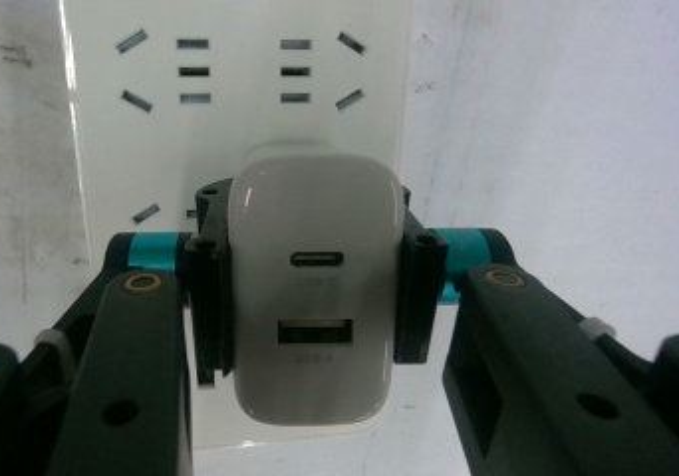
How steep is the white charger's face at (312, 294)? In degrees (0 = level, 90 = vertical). 7 degrees.
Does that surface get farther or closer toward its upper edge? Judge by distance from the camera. Closer.
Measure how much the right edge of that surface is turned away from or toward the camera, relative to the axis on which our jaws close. 0 degrees.
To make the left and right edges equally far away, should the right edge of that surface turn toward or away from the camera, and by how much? Turn it 7 degrees toward the camera.
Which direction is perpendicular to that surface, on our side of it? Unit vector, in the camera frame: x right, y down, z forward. x=0.18, y=0.24, z=-0.95
